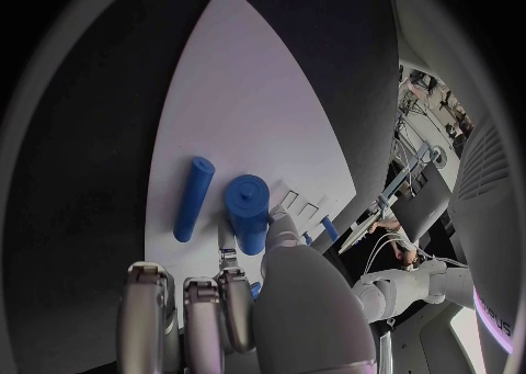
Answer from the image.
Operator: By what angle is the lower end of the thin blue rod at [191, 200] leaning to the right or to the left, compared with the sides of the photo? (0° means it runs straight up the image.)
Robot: 17 degrees left.
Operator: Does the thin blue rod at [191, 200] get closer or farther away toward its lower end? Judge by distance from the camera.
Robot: Farther away.
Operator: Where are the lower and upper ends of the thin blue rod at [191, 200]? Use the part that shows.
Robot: [180, 241] and [205, 159]
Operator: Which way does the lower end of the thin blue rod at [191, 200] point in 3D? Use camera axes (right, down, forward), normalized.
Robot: (-0.57, 0.77, 0.29)
